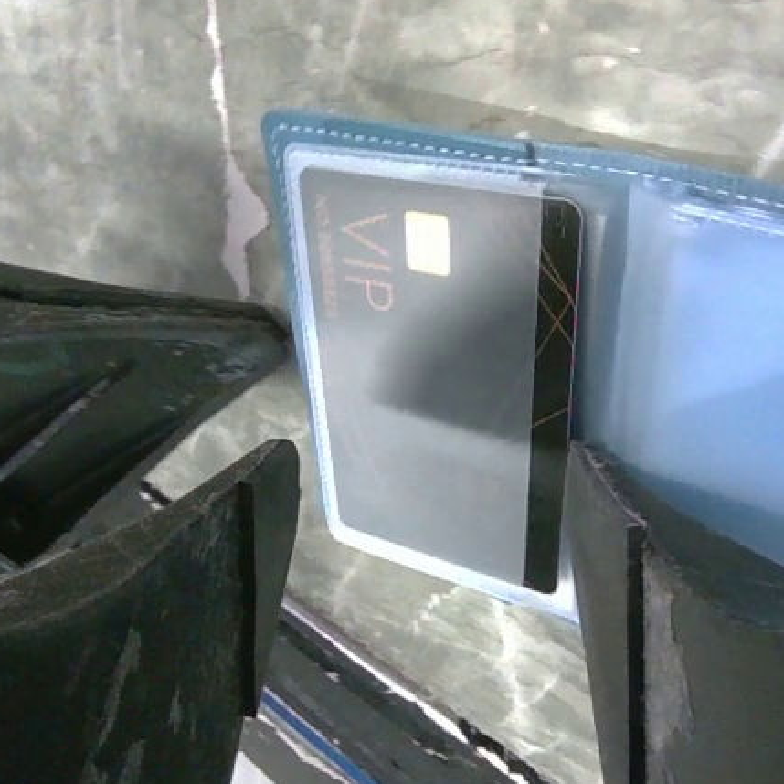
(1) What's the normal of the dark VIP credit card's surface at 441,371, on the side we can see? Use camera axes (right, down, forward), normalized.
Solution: [-0.54, 0.46, -0.71]
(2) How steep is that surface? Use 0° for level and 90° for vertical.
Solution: 10°
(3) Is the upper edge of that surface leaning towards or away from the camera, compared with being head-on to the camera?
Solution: Towards the camera
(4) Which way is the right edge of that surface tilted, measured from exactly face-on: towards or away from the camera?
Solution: Towards the camera
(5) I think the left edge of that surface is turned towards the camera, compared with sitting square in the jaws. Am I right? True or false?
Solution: False
